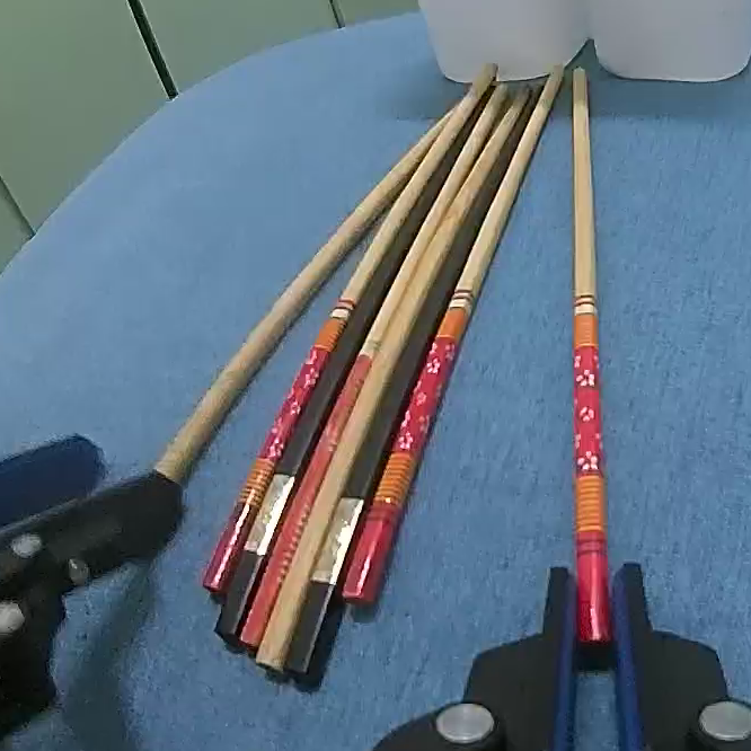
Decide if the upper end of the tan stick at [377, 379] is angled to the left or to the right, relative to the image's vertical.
Right.
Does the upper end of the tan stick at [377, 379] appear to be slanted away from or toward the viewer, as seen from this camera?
Away.
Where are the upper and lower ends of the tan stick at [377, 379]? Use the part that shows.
[517, 103] and [266, 666]
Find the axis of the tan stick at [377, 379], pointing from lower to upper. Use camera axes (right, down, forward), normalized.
x=0.34, y=-0.75, z=0.56
